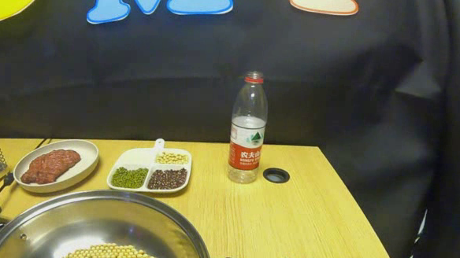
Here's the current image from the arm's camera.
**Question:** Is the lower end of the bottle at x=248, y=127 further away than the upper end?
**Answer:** yep

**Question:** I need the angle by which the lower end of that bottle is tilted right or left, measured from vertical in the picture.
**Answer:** 6° left

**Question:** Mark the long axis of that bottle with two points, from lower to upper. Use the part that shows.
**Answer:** x=241, y=183 and x=253, y=71

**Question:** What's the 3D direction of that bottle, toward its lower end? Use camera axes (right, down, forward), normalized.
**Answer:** [-0.08, 0.97, 0.23]

